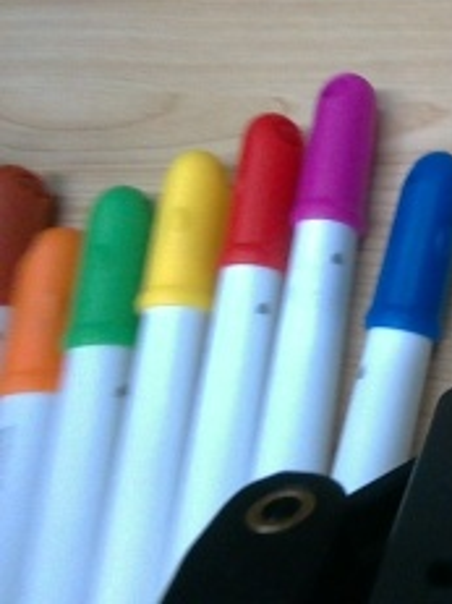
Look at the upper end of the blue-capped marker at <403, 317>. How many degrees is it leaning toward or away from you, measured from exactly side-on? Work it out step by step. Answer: Ends: upper <443, 152>; lower <362, 492>
Axis, lower to upper (right, down, forward): (0.27, -0.95, 0.15)
Result: 12° away
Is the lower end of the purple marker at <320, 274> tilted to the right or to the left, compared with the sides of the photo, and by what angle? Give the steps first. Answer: Ends: lower <285, 477>; upper <354, 75>
Result: 10° left
